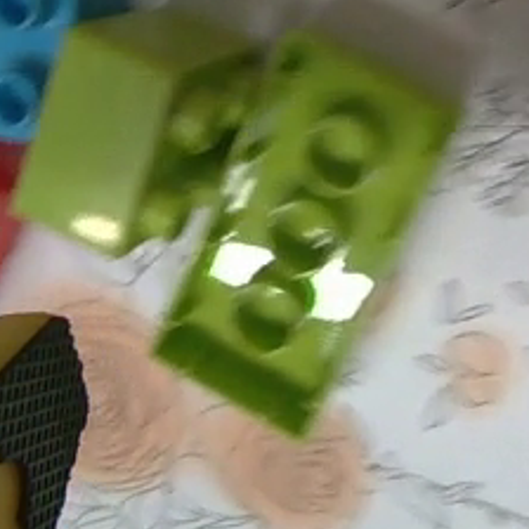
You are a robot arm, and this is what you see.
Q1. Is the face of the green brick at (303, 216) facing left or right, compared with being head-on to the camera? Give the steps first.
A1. Normal (right, down, forward): x=-0.31, y=0.32, z=-0.89
Result: left

